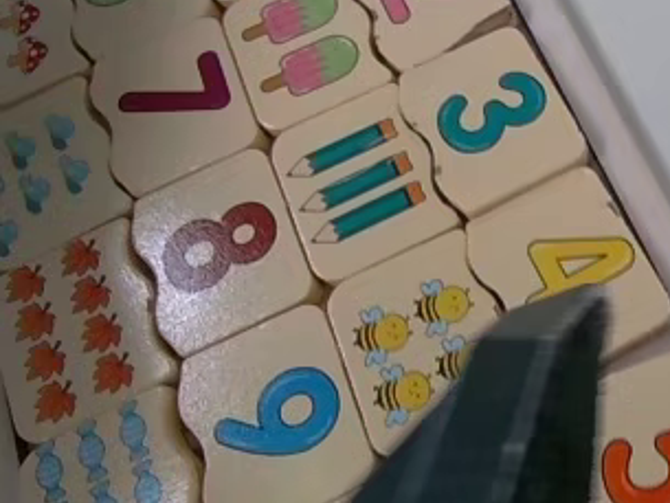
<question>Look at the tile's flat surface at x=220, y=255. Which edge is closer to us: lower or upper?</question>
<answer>The lower edge.</answer>
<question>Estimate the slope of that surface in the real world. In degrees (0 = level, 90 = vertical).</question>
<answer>1°.</answer>
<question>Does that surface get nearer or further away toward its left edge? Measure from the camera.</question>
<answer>Further away.</answer>
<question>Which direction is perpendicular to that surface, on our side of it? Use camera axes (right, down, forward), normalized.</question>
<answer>(-0.40, -0.37, -0.84)</answer>
